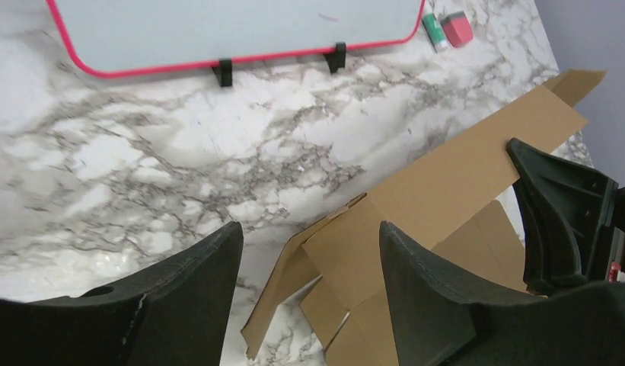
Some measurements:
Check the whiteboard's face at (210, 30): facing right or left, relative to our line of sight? Right.
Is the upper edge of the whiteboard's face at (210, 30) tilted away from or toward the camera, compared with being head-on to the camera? Toward the camera.
